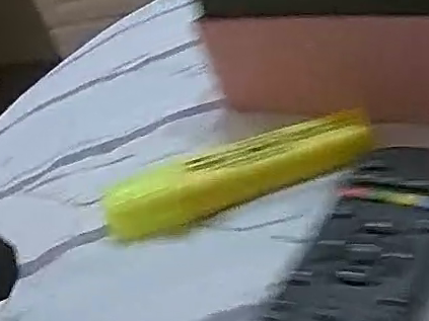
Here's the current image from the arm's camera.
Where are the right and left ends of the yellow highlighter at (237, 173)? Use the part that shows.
(370, 127) and (105, 221)
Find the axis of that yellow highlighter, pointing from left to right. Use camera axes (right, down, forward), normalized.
(0.94, -0.33, -0.10)
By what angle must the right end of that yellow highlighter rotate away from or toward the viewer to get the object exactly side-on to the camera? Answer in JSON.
{"turn": "away", "degrees": 5}
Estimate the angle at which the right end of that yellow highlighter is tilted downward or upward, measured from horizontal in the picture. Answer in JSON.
{"direction": "up", "degrees": 20}
